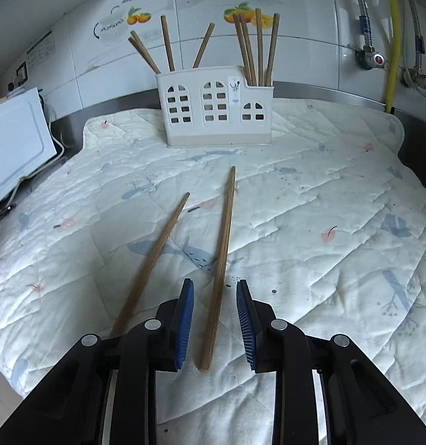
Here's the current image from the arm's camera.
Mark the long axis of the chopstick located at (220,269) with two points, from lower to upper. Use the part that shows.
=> (205,372) and (233,166)
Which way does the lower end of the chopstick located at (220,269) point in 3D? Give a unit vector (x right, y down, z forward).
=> x=-0.13, y=0.66, z=-0.74
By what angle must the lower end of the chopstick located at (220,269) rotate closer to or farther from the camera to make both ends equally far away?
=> turn it farther from the camera by 47°
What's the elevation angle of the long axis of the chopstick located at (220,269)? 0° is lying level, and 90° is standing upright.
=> 0°
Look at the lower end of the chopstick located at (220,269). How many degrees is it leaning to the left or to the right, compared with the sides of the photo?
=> left by 8°
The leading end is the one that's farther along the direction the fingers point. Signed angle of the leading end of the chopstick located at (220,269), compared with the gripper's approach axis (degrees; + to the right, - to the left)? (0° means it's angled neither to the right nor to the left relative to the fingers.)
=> 8
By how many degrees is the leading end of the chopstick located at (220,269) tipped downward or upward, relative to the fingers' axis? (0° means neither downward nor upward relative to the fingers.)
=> up by 30°
